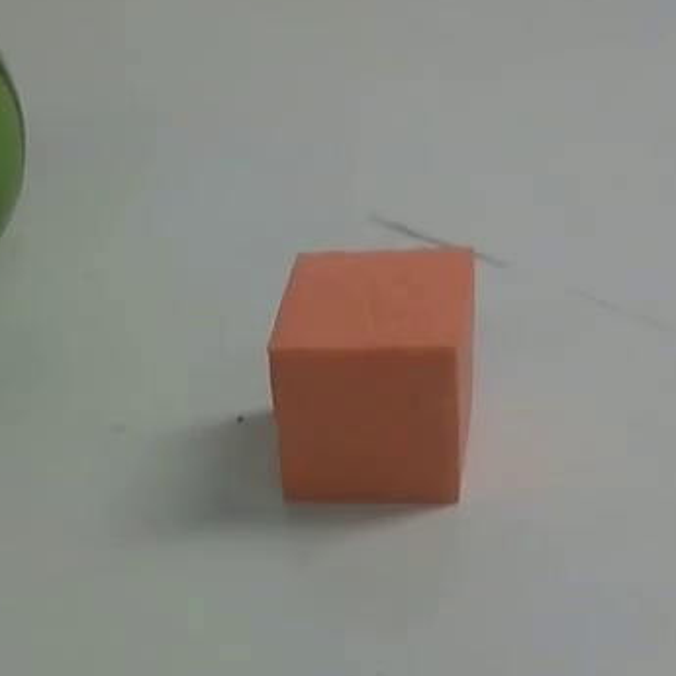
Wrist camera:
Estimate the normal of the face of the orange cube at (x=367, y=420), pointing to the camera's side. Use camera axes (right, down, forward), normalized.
(-0.10, 0.55, -0.83)
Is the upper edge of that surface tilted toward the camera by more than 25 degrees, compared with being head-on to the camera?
Yes
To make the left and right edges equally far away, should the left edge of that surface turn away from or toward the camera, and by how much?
Turn it toward the camera by 6 degrees
